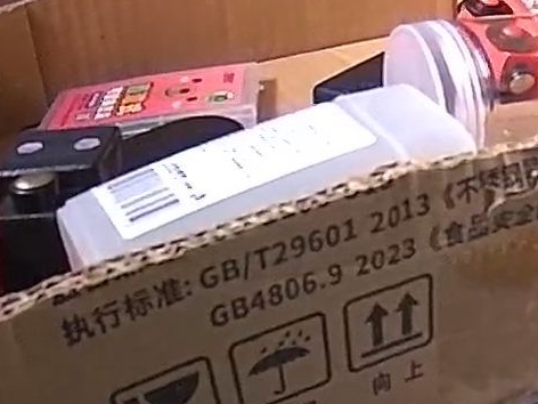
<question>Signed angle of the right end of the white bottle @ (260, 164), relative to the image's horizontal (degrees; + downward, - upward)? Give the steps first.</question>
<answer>Ends: right (463, 100); left (63, 243)
Result: -20</answer>
